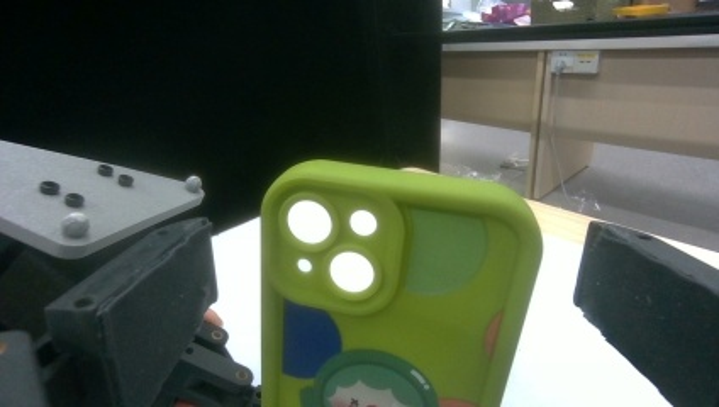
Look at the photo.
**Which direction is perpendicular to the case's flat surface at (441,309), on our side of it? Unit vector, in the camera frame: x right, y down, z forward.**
[-0.20, 0.30, -0.93]

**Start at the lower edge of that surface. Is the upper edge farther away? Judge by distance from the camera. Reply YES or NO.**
NO

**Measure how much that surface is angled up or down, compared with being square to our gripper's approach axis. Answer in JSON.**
{"direction": "none", "degrees": 0}

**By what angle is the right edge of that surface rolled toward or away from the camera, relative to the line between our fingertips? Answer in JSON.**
{"direction": "toward", "degrees": 12}

